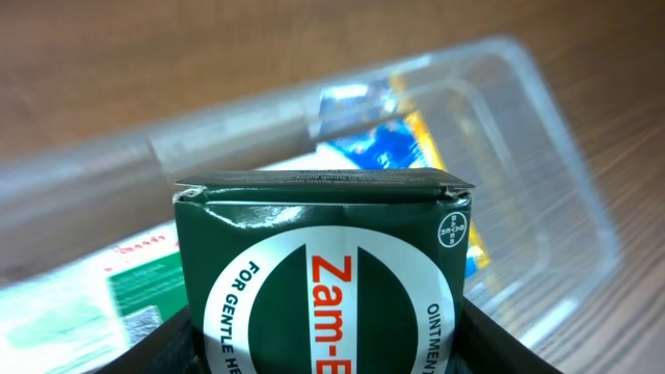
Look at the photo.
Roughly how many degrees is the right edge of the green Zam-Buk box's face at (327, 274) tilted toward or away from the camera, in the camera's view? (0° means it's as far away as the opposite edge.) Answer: toward by 1 degree
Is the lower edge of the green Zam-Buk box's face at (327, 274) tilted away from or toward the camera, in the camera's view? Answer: away
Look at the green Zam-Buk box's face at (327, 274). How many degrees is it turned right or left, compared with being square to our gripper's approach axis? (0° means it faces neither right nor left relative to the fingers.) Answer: 0 degrees
